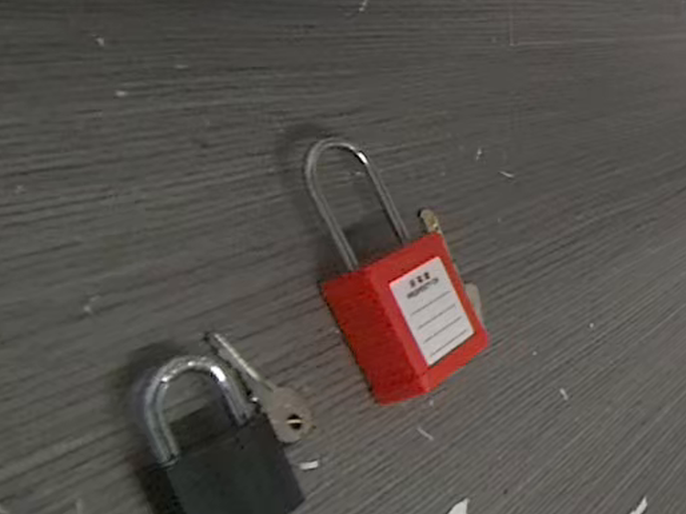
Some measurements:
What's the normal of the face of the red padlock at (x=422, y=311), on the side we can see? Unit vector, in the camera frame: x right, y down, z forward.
(0.68, -0.25, -0.69)
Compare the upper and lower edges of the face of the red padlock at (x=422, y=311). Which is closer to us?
Lower.
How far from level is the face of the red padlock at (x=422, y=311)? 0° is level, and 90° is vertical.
2°.
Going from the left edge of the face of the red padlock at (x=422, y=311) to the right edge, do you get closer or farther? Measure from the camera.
Farther.
